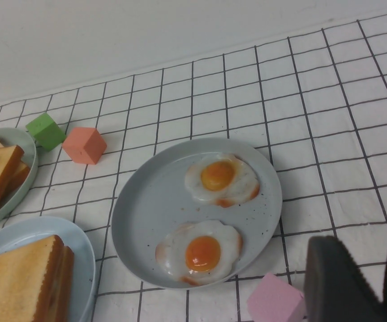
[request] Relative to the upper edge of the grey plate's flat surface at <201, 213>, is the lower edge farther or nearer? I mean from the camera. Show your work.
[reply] Normal (right, down, forward): [-0.30, -0.58, -0.76]
Result: Nearer.
